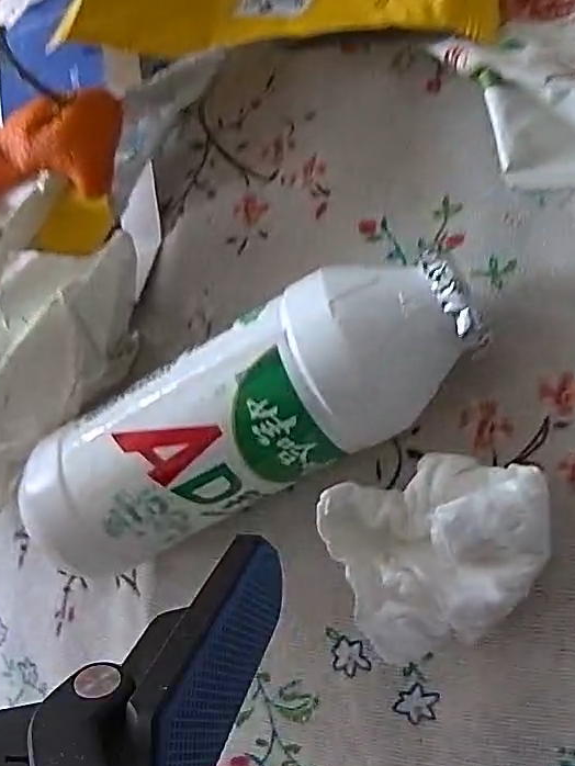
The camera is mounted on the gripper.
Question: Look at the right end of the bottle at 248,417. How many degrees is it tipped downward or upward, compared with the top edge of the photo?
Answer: Up by 30°.

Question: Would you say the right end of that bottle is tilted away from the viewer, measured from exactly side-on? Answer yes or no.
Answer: No.

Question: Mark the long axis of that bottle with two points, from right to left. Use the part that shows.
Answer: 469,294 and 34,545

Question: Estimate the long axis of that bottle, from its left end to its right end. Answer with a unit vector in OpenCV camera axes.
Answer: (0.84, -0.47, -0.27)

